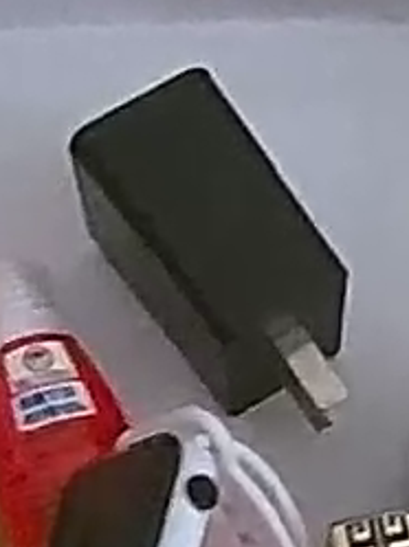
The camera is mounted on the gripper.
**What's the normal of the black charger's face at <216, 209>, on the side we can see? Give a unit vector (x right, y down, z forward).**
[-0.04, -0.37, -0.93]

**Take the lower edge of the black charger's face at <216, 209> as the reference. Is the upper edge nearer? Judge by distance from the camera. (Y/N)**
N

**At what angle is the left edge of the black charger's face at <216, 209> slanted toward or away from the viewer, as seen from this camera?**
2° away.

